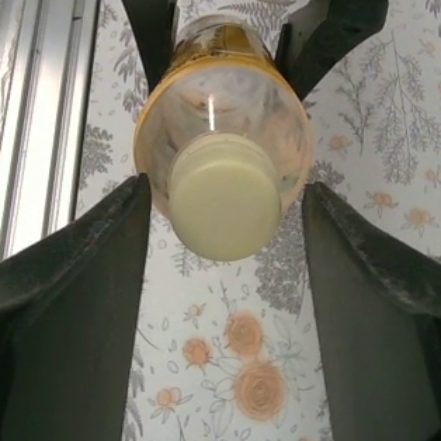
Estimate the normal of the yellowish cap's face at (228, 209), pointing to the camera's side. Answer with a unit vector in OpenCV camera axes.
(0.00, 0.46, -0.89)
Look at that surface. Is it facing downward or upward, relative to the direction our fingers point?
Upward.
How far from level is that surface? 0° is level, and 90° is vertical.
38°.
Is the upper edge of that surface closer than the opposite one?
Yes.
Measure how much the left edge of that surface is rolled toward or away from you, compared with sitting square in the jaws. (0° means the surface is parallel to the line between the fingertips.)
Toward me by 2°.
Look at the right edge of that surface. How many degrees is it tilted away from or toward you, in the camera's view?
Away from me by 1°.
